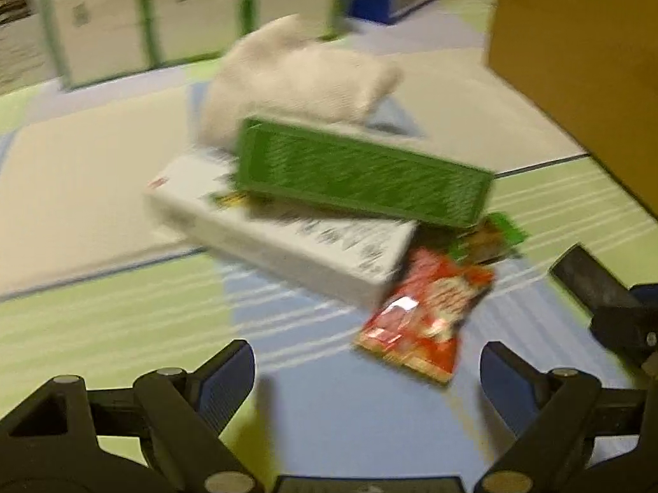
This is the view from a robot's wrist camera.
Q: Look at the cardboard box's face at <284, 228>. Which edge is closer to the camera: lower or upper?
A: Lower.
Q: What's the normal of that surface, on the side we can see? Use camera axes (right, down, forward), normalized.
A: [-0.01, -0.61, -0.79]
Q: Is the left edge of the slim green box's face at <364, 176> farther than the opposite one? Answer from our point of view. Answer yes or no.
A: No.
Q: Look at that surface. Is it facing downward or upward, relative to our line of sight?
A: Down.
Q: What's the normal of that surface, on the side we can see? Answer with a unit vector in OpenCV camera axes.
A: [0.17, 0.38, -0.91]
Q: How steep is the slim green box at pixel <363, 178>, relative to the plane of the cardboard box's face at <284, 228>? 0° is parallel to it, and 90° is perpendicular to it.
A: 17°.
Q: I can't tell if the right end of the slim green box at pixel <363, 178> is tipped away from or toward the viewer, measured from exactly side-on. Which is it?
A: Away.
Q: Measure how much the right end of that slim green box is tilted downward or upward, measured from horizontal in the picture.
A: 12° down.
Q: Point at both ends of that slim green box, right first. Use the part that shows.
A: <488, 205> and <237, 152>
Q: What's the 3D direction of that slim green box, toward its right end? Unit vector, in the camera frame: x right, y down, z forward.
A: [0.96, 0.16, 0.24]
